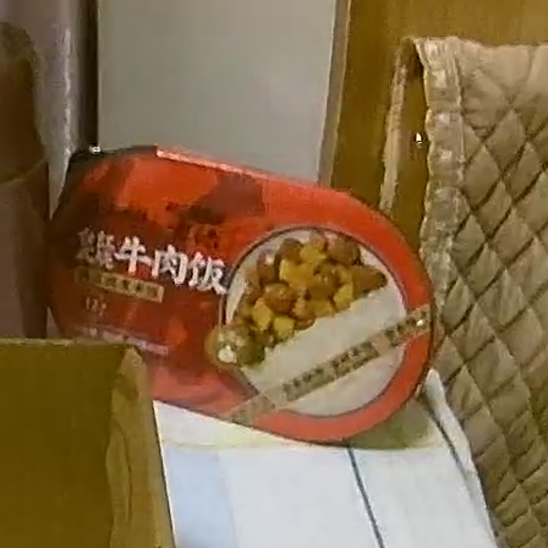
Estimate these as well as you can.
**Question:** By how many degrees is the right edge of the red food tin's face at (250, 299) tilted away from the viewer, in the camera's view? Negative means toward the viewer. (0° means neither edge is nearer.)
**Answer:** -9

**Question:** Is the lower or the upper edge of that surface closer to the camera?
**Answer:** Upper

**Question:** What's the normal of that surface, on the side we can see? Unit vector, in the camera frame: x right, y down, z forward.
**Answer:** x=-0.12, y=0.23, z=-0.97

